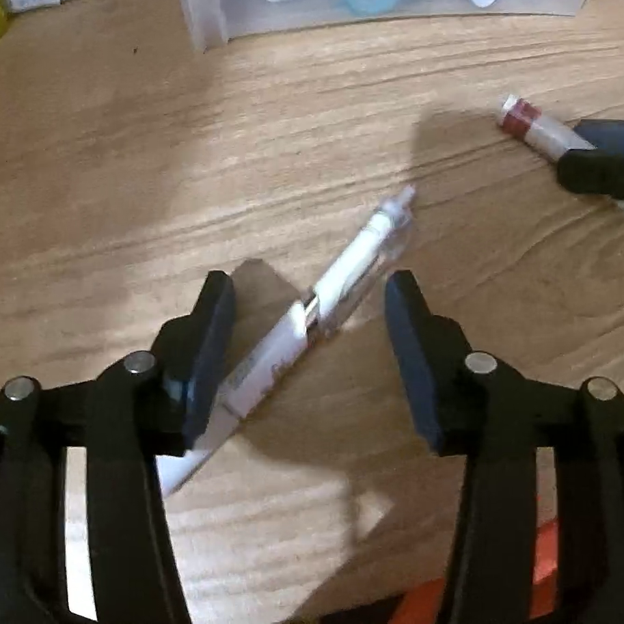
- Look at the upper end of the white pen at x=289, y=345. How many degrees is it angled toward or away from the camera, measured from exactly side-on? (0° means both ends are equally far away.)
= Away by 10 deg
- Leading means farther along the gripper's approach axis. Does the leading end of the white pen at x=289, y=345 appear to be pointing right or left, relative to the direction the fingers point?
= Right
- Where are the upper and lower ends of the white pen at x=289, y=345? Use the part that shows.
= x=415, y=188 and x=154, y=490
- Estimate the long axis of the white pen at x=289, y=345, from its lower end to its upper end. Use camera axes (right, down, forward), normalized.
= (0.62, -0.75, 0.23)
